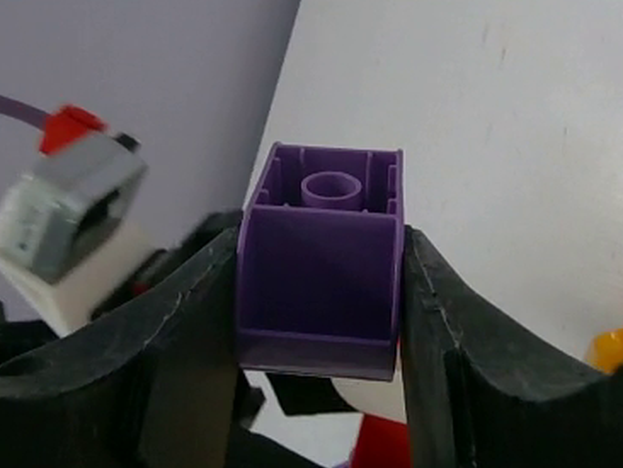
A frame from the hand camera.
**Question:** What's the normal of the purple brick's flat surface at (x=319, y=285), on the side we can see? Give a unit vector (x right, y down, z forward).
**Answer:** [-0.10, -0.10, -0.99]

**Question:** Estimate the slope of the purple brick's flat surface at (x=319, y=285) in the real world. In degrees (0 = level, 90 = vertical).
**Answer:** 47 degrees

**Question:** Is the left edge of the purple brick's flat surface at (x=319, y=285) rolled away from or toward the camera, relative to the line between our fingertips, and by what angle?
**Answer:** 2 degrees away from the camera

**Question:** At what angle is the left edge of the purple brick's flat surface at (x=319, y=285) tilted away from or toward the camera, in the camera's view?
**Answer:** 5 degrees away from the camera

